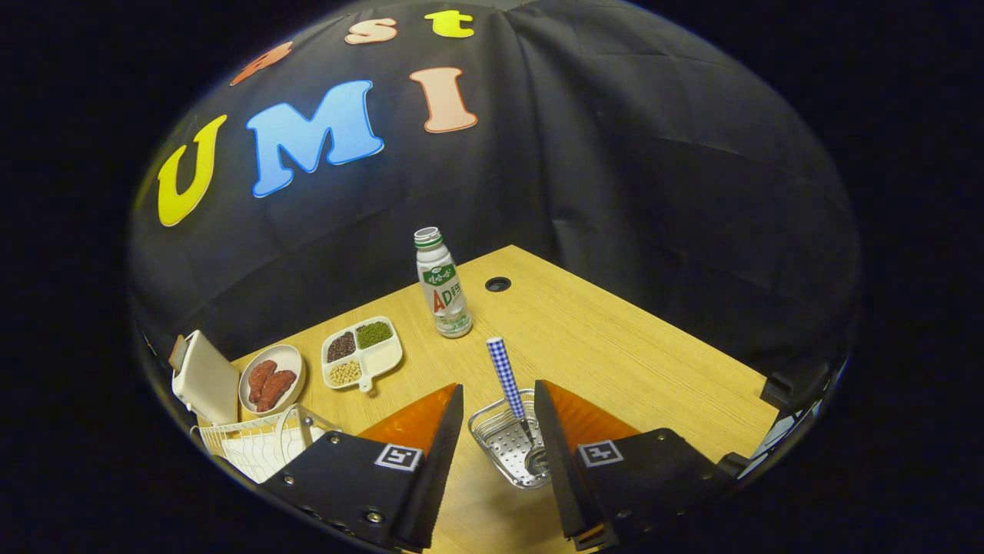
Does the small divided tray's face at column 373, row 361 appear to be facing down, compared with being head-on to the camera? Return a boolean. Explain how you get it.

Normal (right, down, forward): [-0.14, -0.82, -0.55]
Result: False

